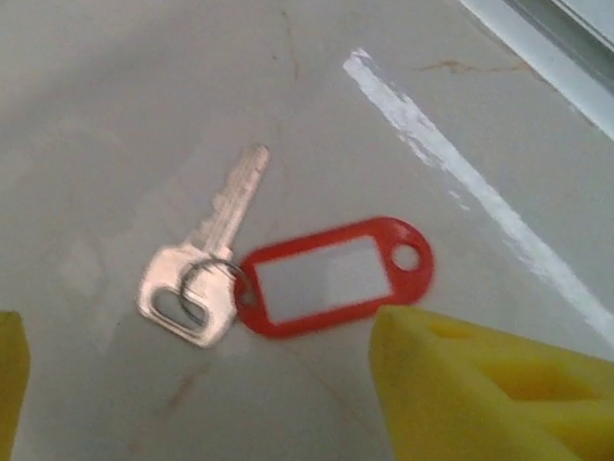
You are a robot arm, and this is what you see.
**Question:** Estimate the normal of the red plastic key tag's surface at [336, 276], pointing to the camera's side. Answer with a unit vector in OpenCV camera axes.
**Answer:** [0.03, -0.08, -1.00]

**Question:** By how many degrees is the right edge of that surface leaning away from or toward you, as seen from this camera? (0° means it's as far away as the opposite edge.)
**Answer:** 5 degrees away from me

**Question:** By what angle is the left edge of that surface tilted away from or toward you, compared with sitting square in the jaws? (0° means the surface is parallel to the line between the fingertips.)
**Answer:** 9 degrees away from me

